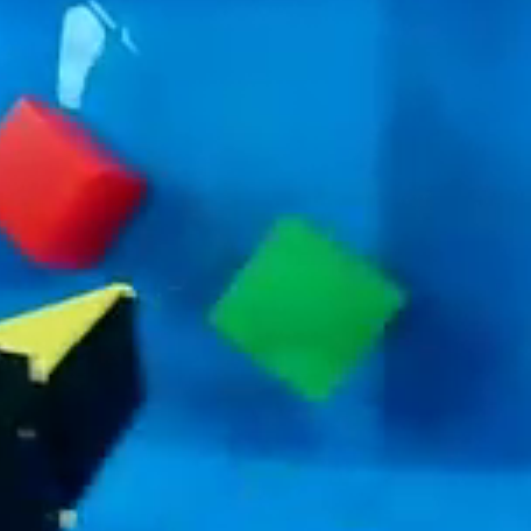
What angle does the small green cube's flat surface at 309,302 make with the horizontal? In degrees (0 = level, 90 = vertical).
7 degrees

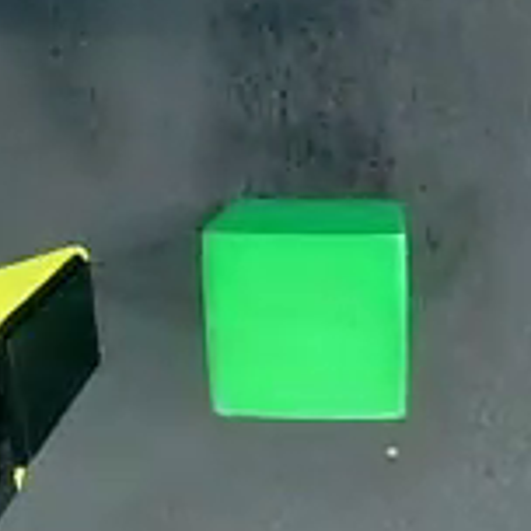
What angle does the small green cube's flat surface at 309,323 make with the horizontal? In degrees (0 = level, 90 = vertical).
4 degrees

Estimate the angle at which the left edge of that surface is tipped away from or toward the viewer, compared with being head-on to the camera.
Away from the viewer by 2 degrees

